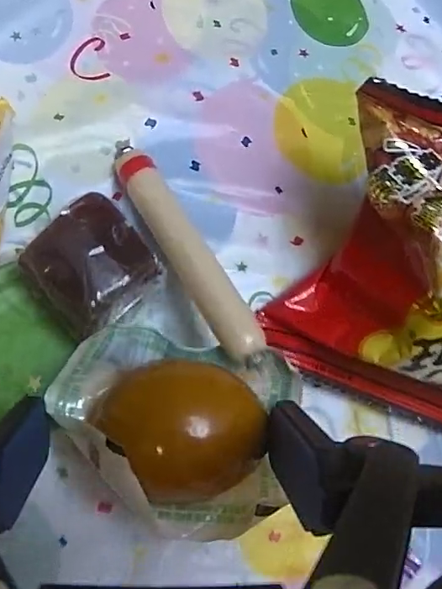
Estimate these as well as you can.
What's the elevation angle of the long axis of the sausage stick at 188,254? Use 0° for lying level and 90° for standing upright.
14 degrees.
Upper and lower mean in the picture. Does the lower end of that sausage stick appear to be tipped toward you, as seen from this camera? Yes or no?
Yes.
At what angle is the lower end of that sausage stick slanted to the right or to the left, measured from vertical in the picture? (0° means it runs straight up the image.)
To the right by 32 degrees.
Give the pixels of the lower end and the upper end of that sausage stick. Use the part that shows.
253,357 and 122,150
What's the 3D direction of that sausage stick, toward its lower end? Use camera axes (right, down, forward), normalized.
[0.51, 0.80, -0.33]
